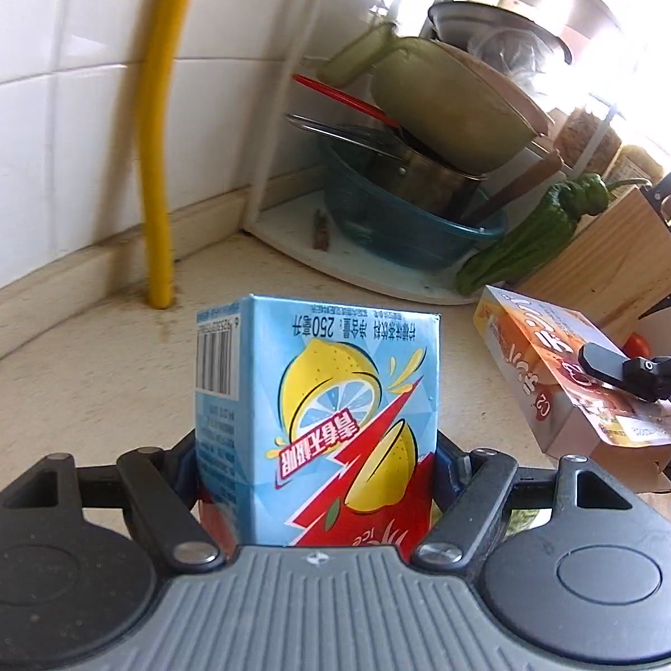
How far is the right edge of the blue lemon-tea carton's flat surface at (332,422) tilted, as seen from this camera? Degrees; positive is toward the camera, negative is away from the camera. -32
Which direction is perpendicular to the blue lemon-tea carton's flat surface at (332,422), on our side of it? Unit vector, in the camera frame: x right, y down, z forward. (0.53, -0.02, -0.85)
